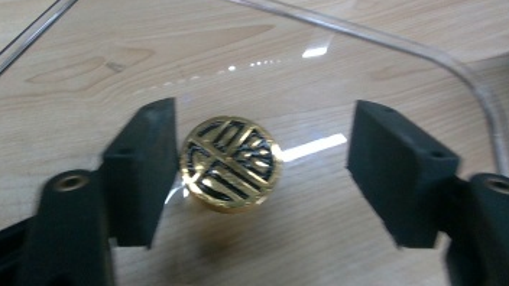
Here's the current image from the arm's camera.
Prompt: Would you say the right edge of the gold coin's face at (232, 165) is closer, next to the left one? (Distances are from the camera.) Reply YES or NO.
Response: NO

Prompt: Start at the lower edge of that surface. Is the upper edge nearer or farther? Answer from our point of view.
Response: Farther

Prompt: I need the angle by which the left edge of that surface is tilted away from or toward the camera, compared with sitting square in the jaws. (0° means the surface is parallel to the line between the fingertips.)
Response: 8° toward

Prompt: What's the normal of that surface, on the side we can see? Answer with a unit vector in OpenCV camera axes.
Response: x=0.20, y=-0.40, z=-0.89

